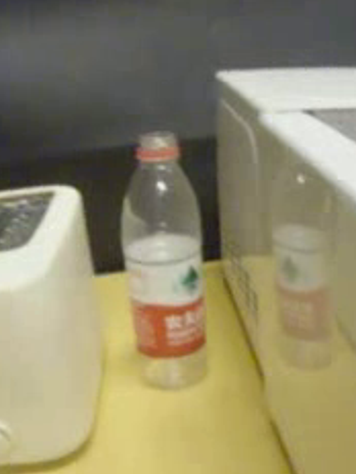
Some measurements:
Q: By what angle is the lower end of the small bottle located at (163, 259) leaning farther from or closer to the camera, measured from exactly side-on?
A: farther from the camera by 13 degrees
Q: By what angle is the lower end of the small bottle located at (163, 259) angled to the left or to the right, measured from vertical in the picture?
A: to the right by 4 degrees
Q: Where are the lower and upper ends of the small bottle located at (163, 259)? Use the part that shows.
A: (175, 387) and (157, 131)
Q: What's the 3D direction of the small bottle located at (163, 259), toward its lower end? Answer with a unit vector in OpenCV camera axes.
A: (0.06, 0.98, 0.17)
